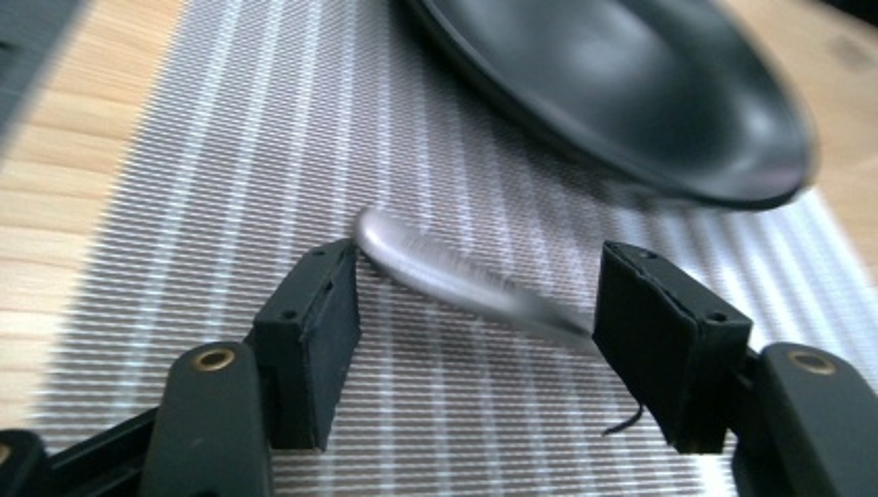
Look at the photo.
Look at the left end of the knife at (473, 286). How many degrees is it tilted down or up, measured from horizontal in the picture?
25° up
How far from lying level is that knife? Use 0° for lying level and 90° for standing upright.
2°
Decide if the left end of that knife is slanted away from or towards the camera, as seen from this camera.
towards
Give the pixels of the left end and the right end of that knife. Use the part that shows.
(351, 230) and (603, 345)
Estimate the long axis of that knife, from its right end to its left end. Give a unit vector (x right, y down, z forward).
[-0.89, -0.42, -0.19]
